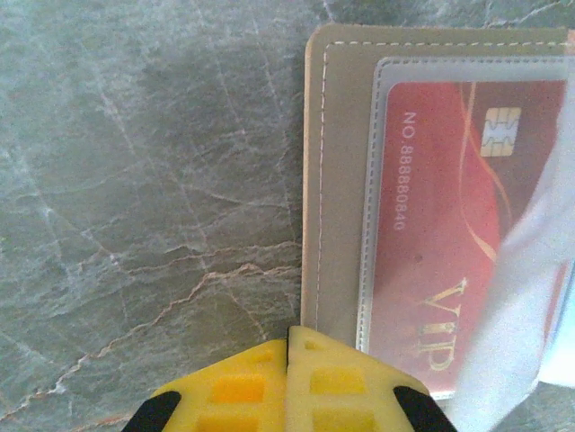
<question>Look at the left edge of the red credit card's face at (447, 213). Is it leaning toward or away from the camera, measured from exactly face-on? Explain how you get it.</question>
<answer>Normal (right, down, forward): (0.12, 0.31, -0.94)
Result: toward</answer>
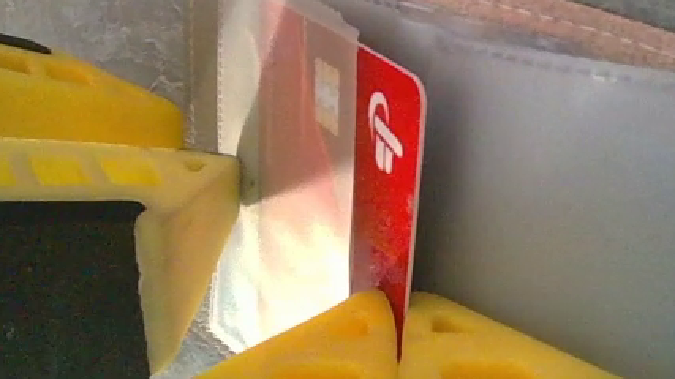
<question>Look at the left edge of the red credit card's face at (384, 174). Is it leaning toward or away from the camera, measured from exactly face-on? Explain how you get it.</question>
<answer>Normal (right, down, forward): (-0.93, 0.10, -0.35)
Result: away</answer>
